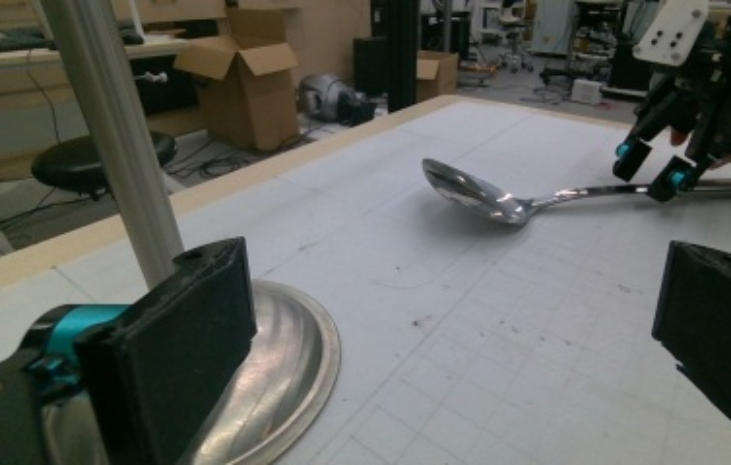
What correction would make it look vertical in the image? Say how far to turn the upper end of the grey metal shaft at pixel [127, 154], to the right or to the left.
turn it right by 19 deg

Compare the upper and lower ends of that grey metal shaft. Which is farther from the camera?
lower

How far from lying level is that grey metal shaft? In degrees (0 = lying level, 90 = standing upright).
88 deg

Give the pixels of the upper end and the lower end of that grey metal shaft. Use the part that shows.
[74, 0] and [171, 281]

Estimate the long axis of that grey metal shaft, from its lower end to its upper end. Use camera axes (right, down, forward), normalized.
(-0.06, -0.88, -0.48)

